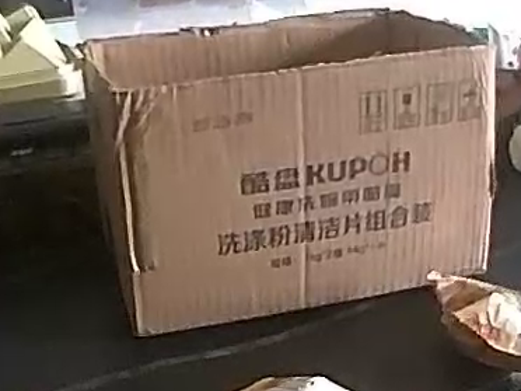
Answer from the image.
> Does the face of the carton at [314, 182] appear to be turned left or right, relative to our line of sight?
right
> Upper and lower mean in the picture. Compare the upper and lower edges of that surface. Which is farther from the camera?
the lower edge
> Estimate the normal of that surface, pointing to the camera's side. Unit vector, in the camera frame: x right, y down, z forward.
x=0.28, y=0.38, z=-0.88
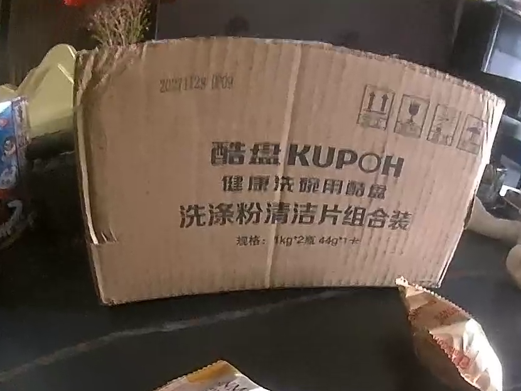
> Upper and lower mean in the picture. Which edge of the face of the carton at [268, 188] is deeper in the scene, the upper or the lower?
the lower edge
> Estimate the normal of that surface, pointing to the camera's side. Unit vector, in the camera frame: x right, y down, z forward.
x=0.17, y=0.39, z=-0.90
